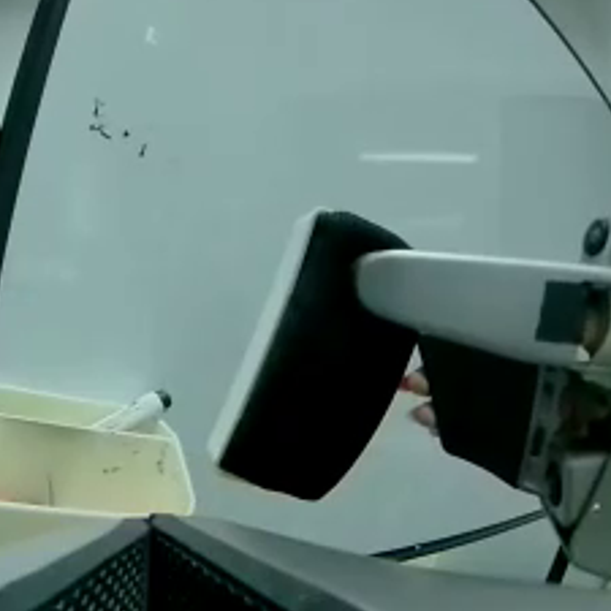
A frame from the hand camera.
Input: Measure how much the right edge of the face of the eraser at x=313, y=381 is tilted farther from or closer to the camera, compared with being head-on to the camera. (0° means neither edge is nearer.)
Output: farther by 21 degrees
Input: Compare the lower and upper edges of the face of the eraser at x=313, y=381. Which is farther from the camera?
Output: lower
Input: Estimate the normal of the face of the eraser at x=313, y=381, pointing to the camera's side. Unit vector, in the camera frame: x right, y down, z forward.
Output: [0.34, 0.08, -0.94]
